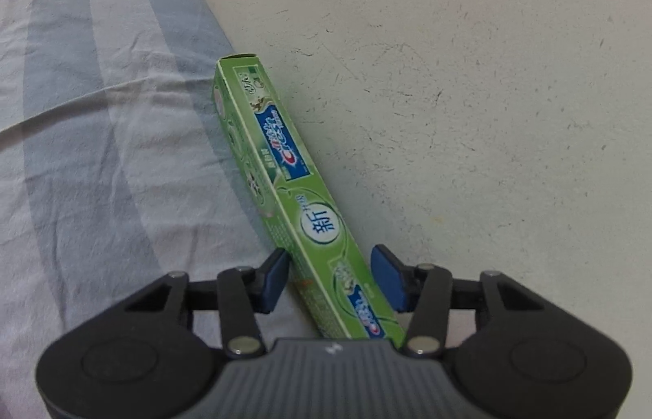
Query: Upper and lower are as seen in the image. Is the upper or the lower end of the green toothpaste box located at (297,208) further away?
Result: upper
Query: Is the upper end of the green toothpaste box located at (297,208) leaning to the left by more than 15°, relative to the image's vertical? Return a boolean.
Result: true
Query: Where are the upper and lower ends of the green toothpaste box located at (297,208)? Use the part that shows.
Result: (226,56) and (377,357)
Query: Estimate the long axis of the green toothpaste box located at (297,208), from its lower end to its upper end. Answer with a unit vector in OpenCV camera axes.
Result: x=-0.46, y=-0.85, z=0.25
